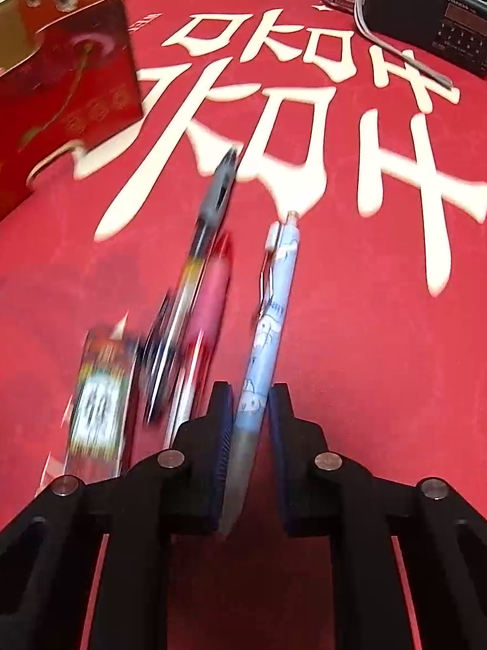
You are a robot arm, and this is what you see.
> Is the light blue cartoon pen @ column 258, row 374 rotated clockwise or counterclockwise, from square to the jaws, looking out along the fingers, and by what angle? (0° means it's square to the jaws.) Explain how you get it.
Ends: upper column 288, row 211; lower column 226, row 535
Axis, lower to upper (right, down, forward): (0.20, -0.93, 0.30)
Fingers: (0.02, -0.31, 0.95)
Result: clockwise by 13 degrees
